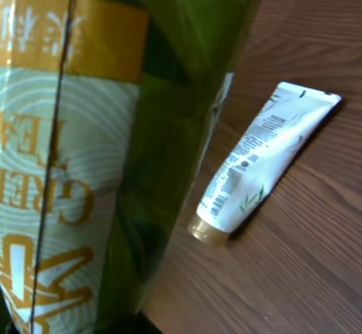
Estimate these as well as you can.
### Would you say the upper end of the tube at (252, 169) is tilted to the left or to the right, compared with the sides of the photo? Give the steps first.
Ends: upper (310, 85); lower (201, 241)
Result: To the right

